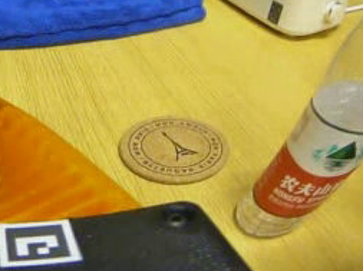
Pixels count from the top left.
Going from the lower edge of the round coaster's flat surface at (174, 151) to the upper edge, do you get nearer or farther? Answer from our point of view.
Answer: Farther.
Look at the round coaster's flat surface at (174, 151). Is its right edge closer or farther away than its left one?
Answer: Farther away.
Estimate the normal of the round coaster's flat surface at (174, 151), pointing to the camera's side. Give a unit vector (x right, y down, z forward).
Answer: x=0.21, y=-0.74, z=-0.64
